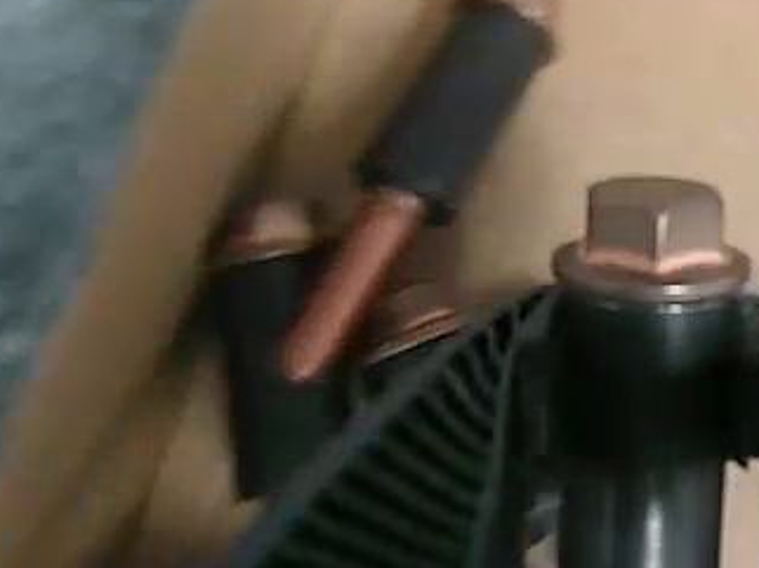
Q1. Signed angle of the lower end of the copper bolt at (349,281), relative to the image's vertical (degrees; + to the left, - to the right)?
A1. 30

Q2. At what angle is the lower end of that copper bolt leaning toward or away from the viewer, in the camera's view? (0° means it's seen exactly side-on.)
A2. 4° toward

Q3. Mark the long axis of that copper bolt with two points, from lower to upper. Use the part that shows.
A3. (294,379) and (401,189)

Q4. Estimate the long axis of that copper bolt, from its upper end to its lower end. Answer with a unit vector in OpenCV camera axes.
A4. (-0.46, 0.89, -0.08)

